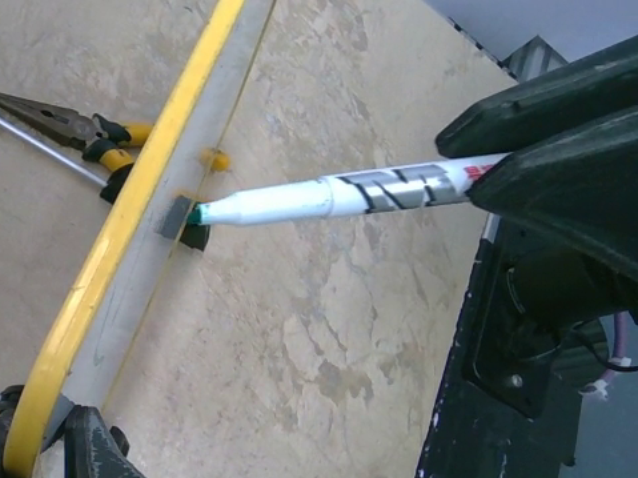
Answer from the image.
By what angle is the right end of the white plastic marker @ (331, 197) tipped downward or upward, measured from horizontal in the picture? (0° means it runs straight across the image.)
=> 8 deg upward.
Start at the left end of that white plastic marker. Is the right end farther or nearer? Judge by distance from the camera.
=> Farther.
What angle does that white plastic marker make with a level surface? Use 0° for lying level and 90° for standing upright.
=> 21 deg.
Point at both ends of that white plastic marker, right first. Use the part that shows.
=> (506, 174) and (187, 216)
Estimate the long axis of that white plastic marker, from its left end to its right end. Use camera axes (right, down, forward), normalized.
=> [0.91, -0.11, 0.39]
